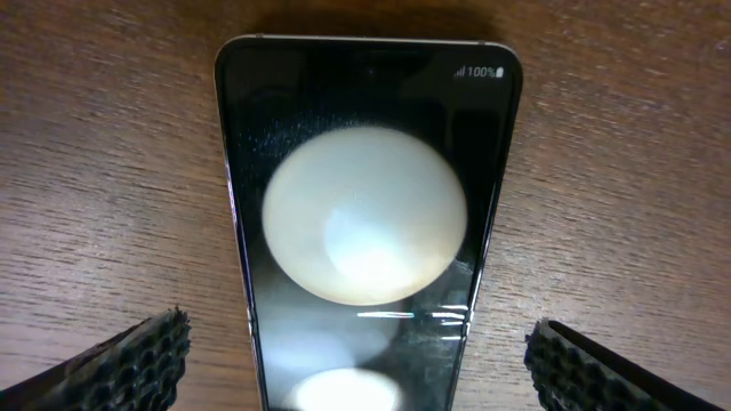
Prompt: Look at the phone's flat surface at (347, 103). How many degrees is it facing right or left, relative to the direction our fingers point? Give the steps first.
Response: Normal (right, down, forward): [0.01, 0.44, -0.90]
Fingers: [0.00, -0.44, 0.90]
Result: Right by 1°.

